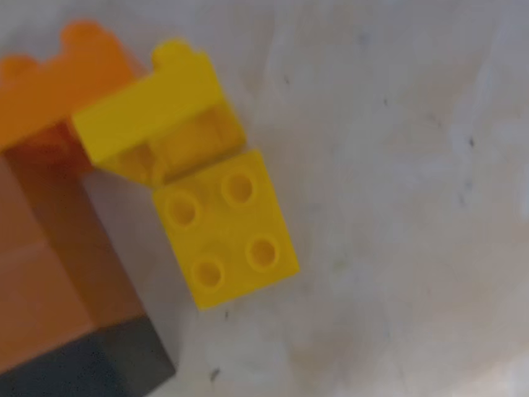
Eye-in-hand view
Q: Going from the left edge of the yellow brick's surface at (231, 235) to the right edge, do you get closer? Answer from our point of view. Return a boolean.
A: true
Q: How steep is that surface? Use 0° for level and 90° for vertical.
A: 3°
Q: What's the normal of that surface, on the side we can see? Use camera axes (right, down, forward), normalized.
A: x=-0.08, y=-0.06, z=-0.99
